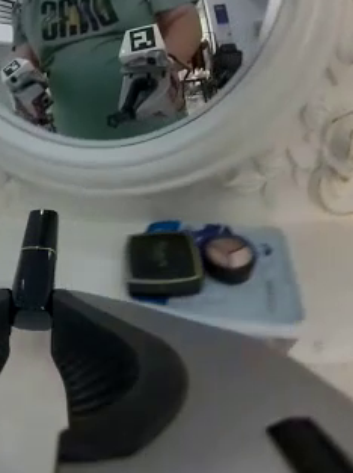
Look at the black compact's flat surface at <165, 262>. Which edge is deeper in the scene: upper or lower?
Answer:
The upper edge.
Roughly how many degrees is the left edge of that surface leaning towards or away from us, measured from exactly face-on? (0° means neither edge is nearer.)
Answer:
0°.
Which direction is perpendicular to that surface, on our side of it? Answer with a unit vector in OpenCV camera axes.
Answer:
x=0.01, y=-0.75, z=-0.66
